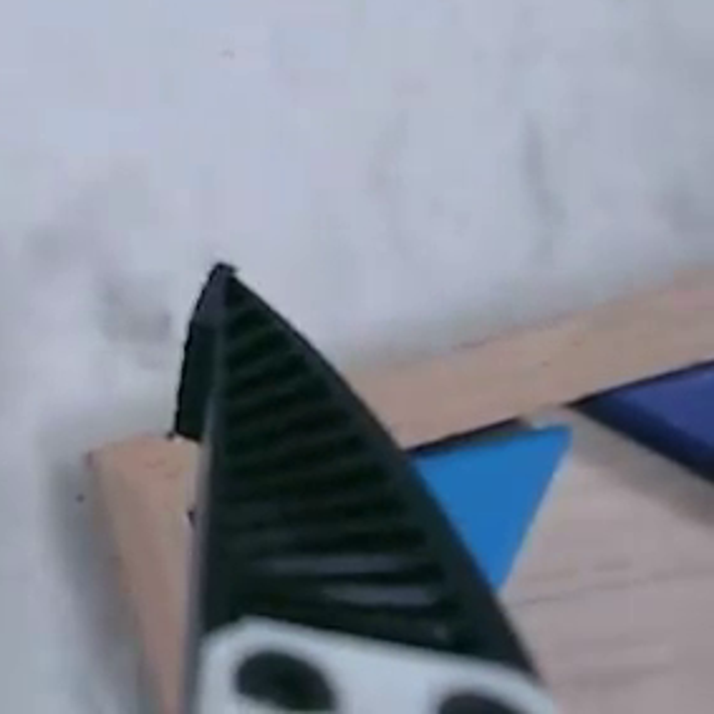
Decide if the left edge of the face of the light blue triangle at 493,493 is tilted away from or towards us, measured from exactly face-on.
towards

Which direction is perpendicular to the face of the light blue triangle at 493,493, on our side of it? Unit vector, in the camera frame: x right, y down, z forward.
x=0.26, y=-0.15, z=-0.95

